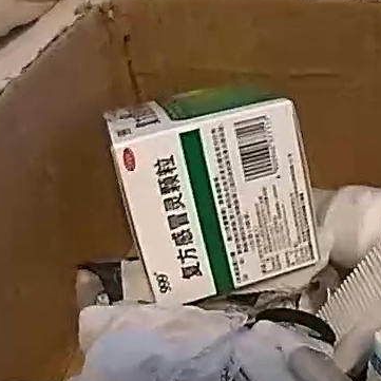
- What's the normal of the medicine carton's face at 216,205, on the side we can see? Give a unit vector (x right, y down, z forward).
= (0.17, 0.26, -0.95)
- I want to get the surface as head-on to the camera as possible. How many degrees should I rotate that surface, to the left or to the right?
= turn it to the left by 12 deg
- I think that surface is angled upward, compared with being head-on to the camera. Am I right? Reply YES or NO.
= NO
